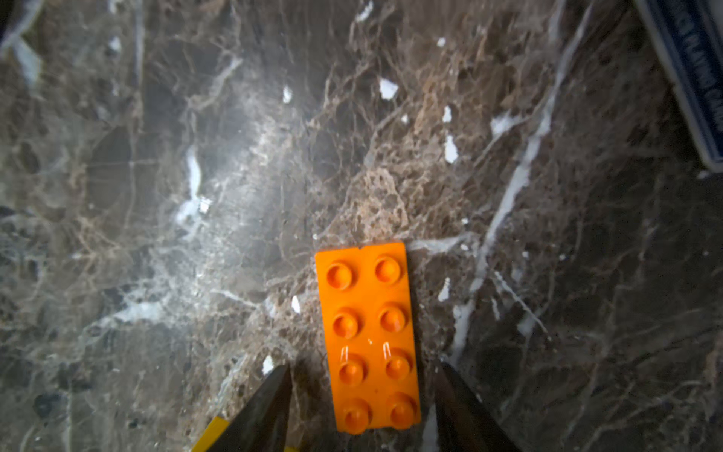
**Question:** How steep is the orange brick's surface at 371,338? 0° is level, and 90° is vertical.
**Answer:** 2 deg

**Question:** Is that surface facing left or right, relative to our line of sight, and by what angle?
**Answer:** 4 deg right

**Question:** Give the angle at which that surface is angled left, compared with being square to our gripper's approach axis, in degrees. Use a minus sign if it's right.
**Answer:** -1

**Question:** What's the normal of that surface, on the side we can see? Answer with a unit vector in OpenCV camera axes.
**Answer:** [0.03, 0.07, -1.00]

